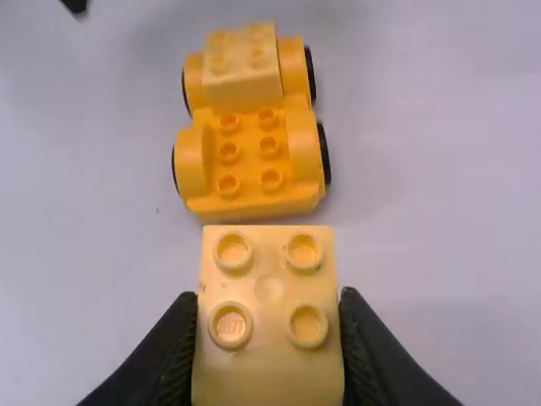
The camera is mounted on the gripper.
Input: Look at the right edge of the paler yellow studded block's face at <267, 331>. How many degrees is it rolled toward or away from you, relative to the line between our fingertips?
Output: 2° toward
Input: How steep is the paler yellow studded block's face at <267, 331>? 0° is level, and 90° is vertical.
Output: 9°
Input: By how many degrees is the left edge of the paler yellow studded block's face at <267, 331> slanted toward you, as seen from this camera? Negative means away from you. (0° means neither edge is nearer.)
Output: -2
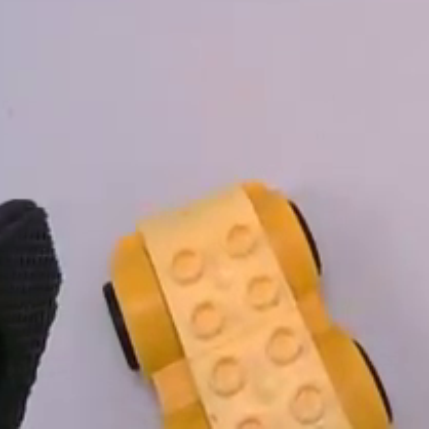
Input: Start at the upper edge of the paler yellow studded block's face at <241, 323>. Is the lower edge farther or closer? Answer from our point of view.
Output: closer
